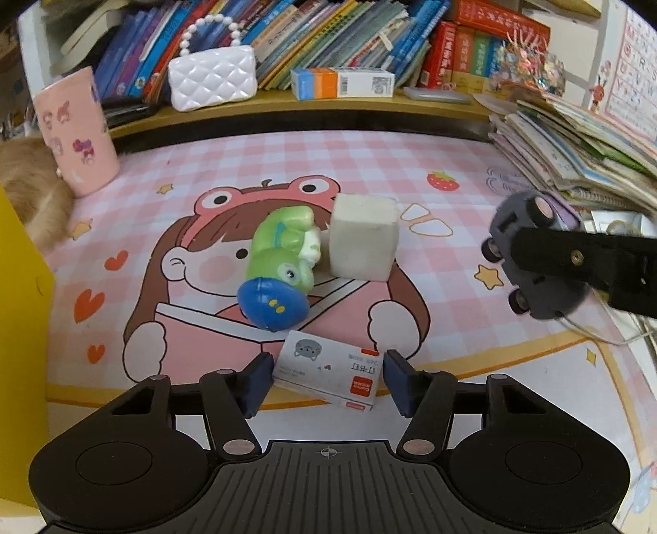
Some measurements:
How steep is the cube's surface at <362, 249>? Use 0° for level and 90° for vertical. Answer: 89 degrees
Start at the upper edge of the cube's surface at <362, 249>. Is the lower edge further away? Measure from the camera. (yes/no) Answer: yes
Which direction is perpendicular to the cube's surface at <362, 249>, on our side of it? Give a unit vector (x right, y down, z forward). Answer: [-0.08, 0.71, -0.70]
